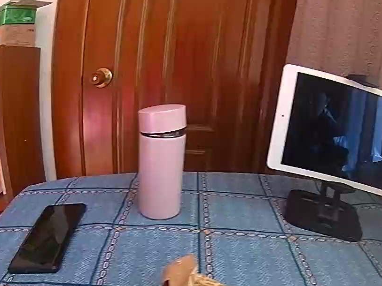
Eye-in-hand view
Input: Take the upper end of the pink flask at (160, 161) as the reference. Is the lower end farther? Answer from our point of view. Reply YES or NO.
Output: YES
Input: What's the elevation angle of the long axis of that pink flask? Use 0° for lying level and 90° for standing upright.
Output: 88 degrees.
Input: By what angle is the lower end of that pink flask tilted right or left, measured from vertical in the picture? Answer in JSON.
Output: {"direction": "left", "degrees": 3}
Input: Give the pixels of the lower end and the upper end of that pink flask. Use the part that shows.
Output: (158, 220) and (164, 104)
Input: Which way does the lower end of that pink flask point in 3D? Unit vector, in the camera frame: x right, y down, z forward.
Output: [-0.09, 0.95, 0.29]
